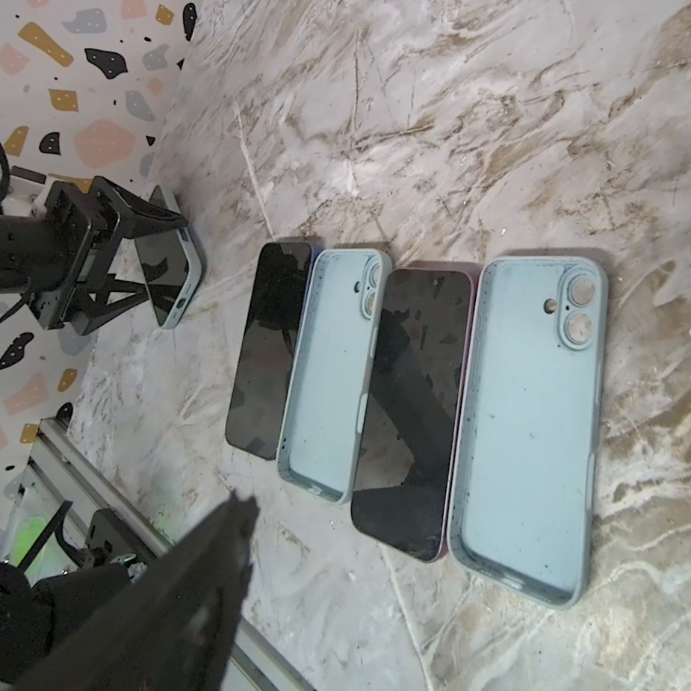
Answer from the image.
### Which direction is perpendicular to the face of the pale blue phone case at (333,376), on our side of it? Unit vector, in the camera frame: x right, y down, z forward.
[-0.74, -0.11, -0.66]

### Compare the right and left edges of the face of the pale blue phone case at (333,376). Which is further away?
The left edge

